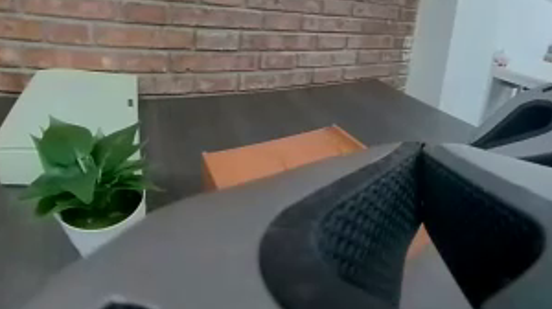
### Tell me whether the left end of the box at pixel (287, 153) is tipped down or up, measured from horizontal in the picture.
down

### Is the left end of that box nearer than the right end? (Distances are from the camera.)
yes

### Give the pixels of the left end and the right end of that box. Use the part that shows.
(205, 173) and (362, 131)

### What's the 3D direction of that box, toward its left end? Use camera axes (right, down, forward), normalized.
(-0.90, 0.23, -0.37)

